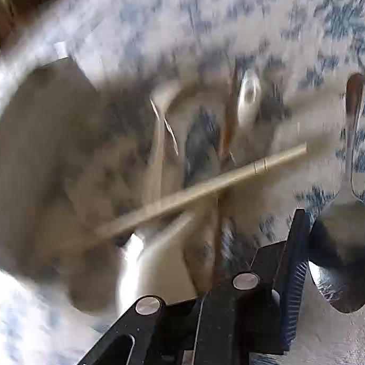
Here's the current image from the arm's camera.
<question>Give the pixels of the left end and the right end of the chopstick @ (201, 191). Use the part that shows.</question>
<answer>(95, 235) and (308, 146)</answer>
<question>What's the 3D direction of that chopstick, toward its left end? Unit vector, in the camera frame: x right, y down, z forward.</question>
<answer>[-0.87, 0.37, 0.34]</answer>
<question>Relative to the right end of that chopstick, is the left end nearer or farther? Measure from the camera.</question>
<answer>Farther.</answer>
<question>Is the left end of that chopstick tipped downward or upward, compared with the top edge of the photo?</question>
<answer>Down.</answer>
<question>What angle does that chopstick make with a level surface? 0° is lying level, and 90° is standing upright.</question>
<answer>3°.</answer>
